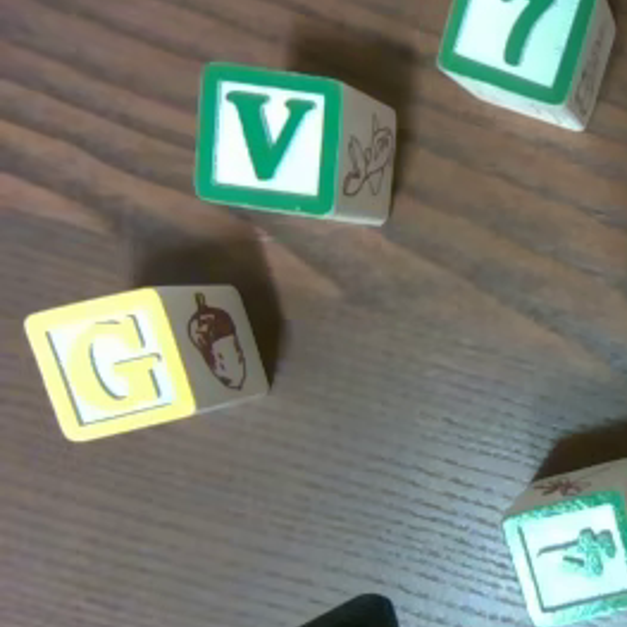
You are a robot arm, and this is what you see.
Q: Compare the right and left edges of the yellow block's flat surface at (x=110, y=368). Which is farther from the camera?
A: the left edge
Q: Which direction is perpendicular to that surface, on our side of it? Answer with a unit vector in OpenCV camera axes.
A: x=-0.45, y=0.04, z=-0.89
